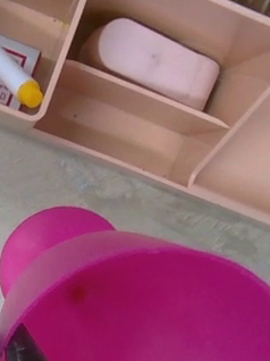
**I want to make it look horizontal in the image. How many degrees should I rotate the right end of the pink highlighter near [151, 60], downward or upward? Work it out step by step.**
Ends: right [214, 88]; left [89, 33]
Result: turn it 24 degrees up

